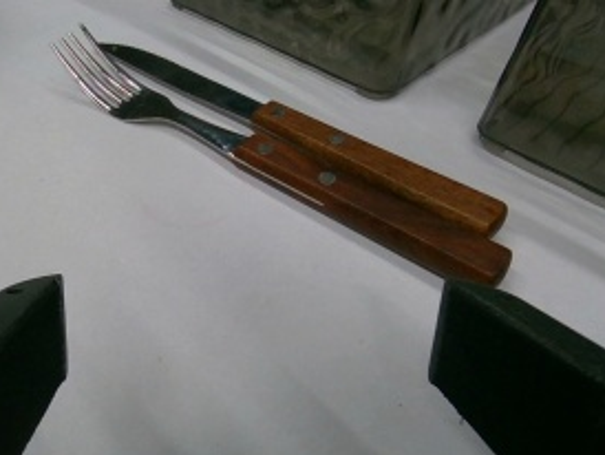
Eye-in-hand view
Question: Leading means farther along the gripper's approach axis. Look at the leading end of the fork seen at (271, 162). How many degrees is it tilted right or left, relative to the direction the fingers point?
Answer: left by 49 deg

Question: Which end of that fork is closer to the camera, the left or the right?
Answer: the right end

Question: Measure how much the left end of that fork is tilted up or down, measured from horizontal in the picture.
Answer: up by 25 deg

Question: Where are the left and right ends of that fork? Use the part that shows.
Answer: (47, 58) and (503, 273)

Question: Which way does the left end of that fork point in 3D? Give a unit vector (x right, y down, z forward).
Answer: x=-0.81, y=-0.45, z=0.37

